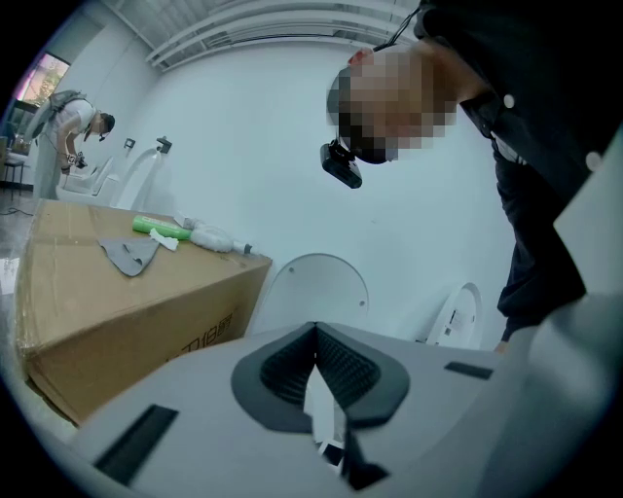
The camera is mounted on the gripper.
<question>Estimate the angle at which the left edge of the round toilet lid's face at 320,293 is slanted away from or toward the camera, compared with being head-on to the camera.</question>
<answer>0 degrees</answer>
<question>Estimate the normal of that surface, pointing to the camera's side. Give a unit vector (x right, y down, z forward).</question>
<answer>x=-0.07, y=-0.08, z=-0.99</answer>
